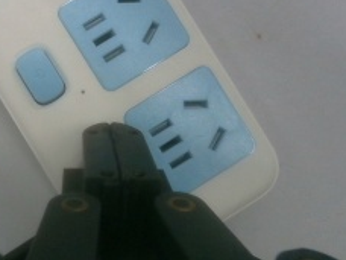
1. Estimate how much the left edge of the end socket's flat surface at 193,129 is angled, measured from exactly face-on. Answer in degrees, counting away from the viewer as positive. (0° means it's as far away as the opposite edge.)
-19
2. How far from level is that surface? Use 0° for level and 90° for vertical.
2 deg
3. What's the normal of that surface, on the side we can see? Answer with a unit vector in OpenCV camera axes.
(0.27, 0.00, -0.96)
